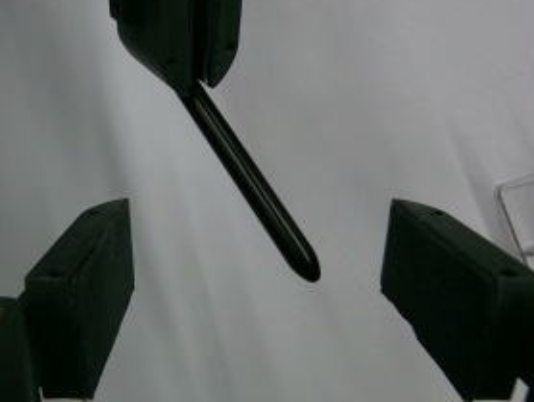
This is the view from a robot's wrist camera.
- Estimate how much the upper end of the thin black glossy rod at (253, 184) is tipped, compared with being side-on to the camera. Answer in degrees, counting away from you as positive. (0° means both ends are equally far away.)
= 15
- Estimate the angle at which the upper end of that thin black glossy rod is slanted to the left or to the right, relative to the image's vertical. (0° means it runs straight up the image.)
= 34 degrees to the left.
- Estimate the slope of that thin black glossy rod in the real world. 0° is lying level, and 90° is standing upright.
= 10 degrees.
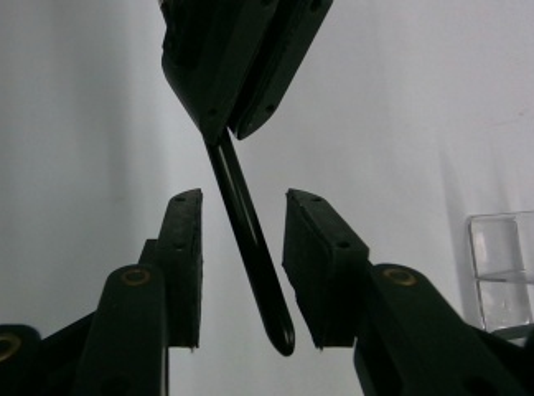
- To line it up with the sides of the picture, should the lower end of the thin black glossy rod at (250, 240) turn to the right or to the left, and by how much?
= Turn it 18 degrees to the left.
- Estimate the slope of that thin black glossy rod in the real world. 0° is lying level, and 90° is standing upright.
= 8 degrees.
